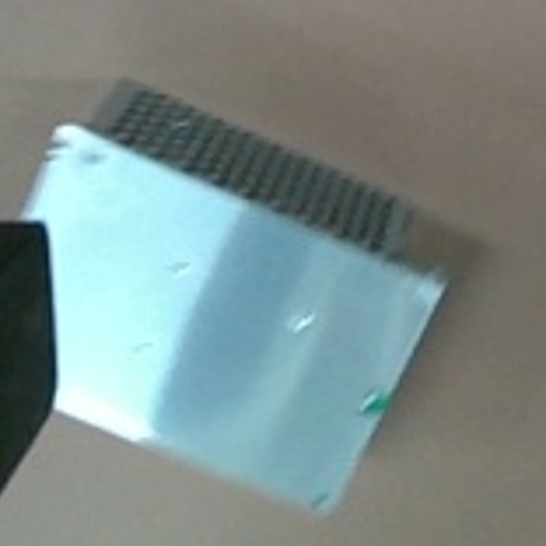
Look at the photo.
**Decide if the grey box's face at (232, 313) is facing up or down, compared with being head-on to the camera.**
Down

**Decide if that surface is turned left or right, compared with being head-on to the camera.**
Left

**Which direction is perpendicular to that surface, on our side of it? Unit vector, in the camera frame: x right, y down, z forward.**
(-0.22, 0.53, -0.82)

